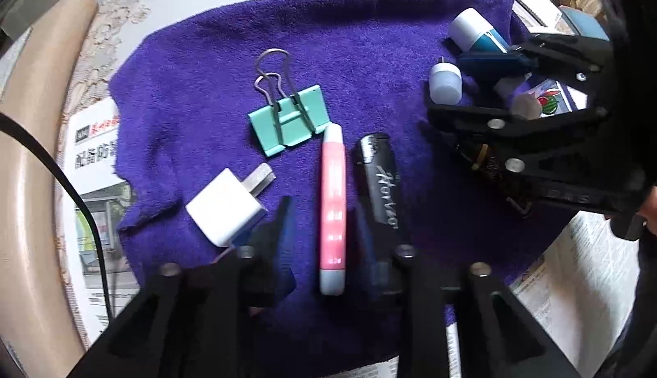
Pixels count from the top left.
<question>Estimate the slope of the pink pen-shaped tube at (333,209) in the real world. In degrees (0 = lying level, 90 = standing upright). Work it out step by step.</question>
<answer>Ends: lower (332,295); upper (333,122)
Axis, upper to lower (right, down, forward): (-0.01, 0.97, -0.23)
Up: (0.08, -0.21, -0.97)
Result: 1°</answer>
